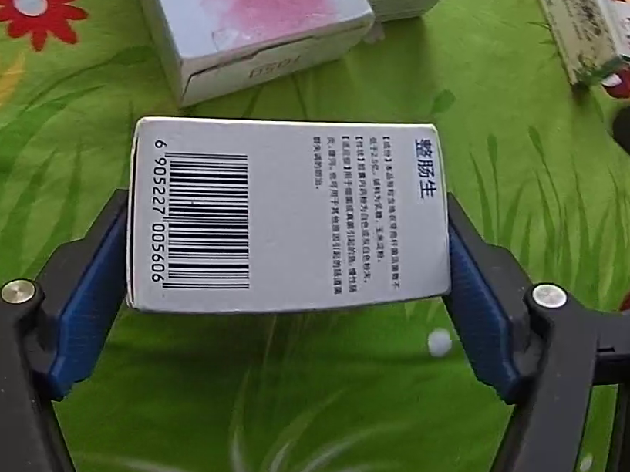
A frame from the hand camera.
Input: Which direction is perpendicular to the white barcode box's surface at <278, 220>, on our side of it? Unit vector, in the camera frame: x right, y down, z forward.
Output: (0.27, -0.06, -0.96)
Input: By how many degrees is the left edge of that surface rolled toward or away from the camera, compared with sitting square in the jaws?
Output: 11 degrees toward
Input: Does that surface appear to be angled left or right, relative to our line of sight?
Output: right
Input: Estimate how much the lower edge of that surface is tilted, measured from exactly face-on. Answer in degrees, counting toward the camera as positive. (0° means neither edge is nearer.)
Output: 5
